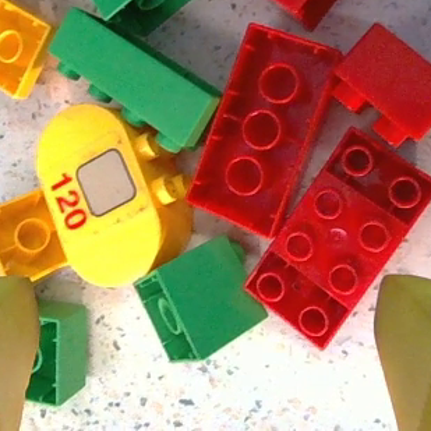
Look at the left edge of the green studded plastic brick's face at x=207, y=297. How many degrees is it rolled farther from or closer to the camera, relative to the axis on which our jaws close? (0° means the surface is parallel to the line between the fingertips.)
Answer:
19° closer
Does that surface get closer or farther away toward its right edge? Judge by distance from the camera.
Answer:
farther away
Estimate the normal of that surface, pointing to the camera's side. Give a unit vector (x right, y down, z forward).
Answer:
(0.35, -0.25, -0.91)
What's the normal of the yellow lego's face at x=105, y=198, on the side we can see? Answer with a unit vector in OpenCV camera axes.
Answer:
(-0.30, 0.11, -0.95)
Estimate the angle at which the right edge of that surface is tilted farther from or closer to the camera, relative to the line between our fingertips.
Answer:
19° closer
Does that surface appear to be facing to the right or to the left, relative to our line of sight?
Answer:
left
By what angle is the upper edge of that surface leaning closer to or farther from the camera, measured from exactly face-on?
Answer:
5° closer
